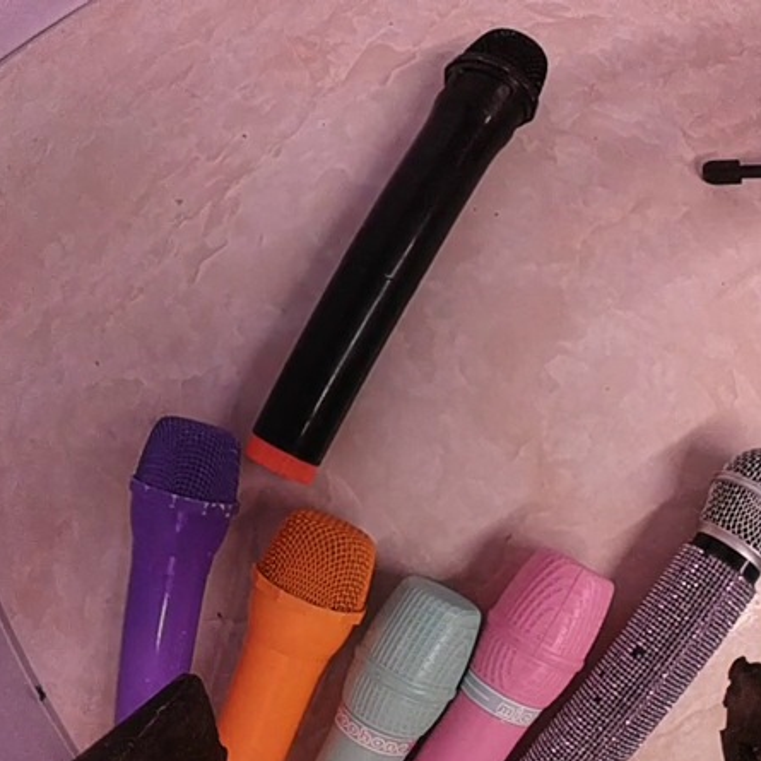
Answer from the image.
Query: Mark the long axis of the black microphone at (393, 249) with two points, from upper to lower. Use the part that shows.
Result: (527, 36) and (274, 470)
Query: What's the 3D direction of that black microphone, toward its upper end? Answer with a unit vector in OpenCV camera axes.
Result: [0.47, -0.88, 0.07]
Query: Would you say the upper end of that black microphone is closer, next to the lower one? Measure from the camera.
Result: No.
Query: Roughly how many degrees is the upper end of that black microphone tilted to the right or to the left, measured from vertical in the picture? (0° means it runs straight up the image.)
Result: 30 deg right.
